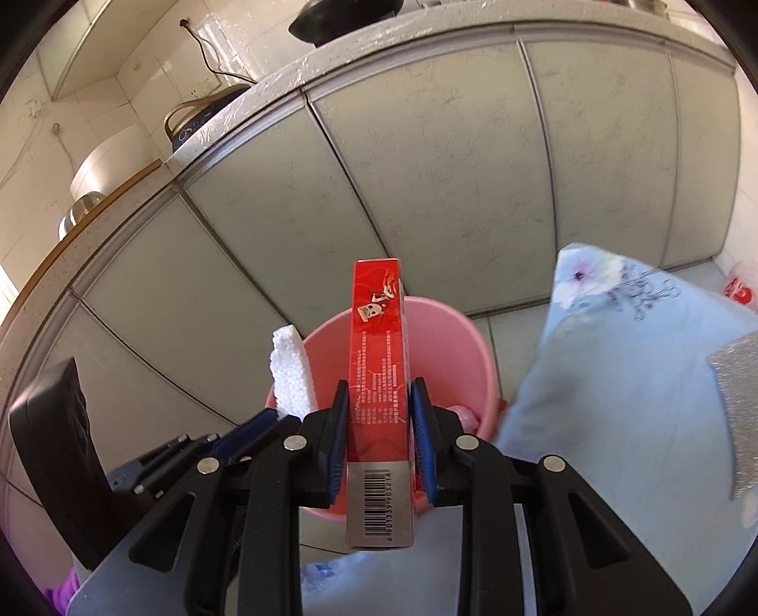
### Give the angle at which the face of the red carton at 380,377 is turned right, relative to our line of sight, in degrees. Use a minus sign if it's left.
-3

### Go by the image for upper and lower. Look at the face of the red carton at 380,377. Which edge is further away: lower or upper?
the upper edge

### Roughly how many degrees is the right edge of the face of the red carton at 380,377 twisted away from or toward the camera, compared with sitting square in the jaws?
3 degrees toward the camera

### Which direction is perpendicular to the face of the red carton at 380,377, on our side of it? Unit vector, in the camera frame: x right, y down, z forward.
(-0.05, -0.59, -0.81)

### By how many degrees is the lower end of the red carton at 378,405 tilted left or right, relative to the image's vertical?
1 degree right

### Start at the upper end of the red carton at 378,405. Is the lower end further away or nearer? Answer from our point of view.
nearer

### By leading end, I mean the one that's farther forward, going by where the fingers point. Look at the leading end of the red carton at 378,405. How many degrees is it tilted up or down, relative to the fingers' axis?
39 degrees up

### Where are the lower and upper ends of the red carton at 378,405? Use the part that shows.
379,548 and 377,259

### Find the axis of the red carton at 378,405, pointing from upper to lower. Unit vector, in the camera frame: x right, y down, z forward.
(0.01, 0.80, -0.60)

